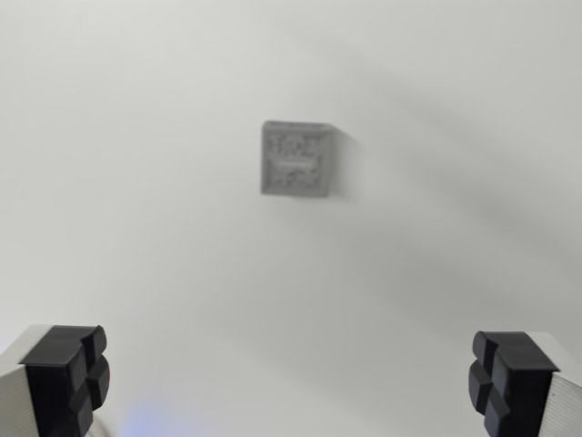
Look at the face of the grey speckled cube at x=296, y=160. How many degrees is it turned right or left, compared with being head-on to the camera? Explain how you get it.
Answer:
Normal (right, down, forward): [0.00, 0.26, -0.96]
Result: 1° right.
